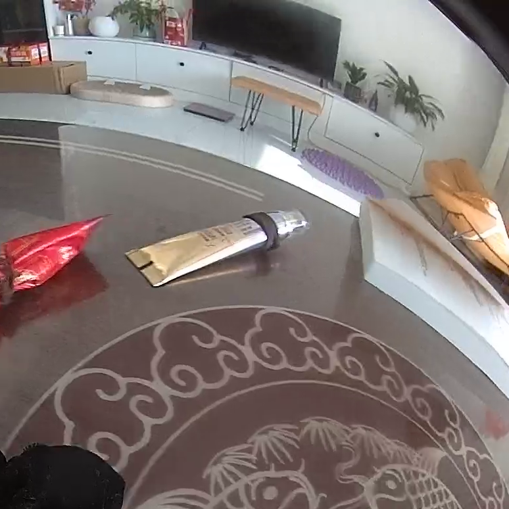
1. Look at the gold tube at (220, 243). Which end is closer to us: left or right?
The left end
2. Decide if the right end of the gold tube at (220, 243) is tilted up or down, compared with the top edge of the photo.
Up
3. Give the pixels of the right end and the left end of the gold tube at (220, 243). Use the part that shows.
(306, 217) and (134, 274)
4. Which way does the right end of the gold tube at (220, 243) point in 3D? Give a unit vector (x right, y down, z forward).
(0.77, -0.29, 0.56)
